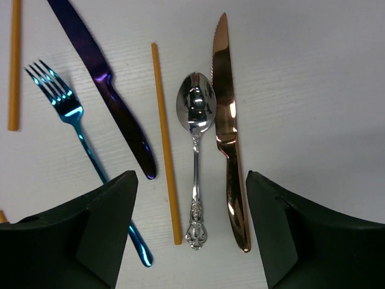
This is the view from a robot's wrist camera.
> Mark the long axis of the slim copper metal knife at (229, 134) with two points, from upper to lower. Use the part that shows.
(215, 14) and (241, 252)
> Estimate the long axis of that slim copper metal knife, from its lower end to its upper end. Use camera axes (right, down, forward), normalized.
[-0.12, -0.99, -0.11]
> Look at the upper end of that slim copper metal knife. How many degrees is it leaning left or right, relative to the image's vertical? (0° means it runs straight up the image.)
Left by 6°
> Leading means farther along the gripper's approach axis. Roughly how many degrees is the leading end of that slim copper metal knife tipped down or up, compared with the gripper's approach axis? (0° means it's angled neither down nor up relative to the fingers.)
Up by 47°
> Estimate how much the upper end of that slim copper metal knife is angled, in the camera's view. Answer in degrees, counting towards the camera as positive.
6
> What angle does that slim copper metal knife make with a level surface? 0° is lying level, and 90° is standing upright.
0°
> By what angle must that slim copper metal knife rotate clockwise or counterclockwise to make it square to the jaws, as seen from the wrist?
Turn it clockwise by 9°
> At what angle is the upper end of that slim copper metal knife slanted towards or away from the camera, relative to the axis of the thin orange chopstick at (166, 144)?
0°
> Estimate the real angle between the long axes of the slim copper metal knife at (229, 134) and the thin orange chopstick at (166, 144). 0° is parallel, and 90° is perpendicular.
0°
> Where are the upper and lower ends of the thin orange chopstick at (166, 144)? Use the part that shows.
(153, 42) and (179, 244)
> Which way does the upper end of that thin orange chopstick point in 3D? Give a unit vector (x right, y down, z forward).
[-0.11, -0.99, -0.11]
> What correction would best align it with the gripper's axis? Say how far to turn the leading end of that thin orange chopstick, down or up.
Turn it down by 47°
